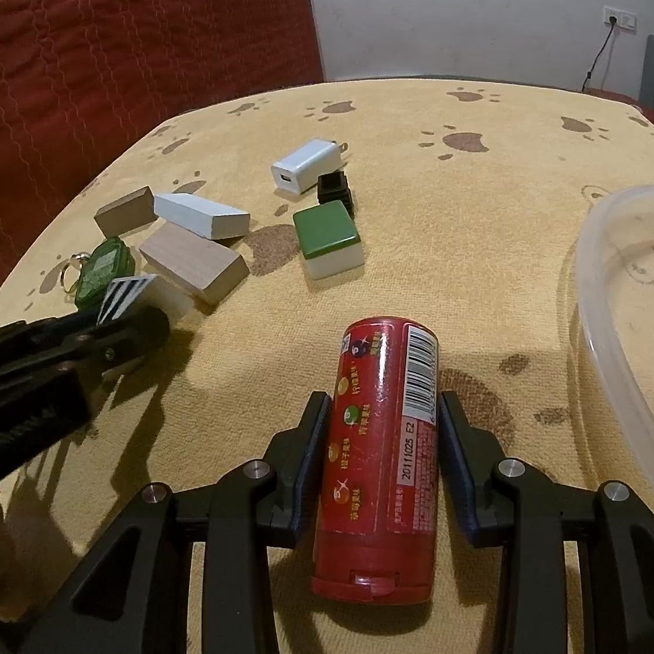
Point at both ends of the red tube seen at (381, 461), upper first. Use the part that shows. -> (395, 317) and (365, 602)
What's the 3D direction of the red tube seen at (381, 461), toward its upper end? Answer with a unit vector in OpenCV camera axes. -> x=0.19, y=-0.83, z=0.53
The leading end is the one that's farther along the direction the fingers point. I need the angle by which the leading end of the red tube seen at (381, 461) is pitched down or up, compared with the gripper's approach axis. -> up by 39 deg
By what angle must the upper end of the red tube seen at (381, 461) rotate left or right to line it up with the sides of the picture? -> turn it left by 6 deg
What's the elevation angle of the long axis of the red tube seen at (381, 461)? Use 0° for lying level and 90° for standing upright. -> 2 deg
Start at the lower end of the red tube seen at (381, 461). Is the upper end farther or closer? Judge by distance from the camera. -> farther
